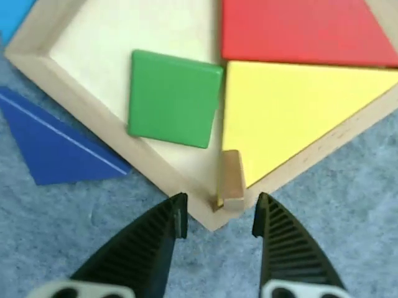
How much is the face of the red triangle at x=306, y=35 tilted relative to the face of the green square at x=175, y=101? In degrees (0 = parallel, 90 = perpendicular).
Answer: 2°
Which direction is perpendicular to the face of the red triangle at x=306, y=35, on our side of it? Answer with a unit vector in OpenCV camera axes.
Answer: (-0.03, 0.42, -0.91)
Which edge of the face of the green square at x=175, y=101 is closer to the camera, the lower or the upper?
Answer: The upper edge
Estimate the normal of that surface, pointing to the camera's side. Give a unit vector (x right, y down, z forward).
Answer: (-0.06, 0.44, -0.90)
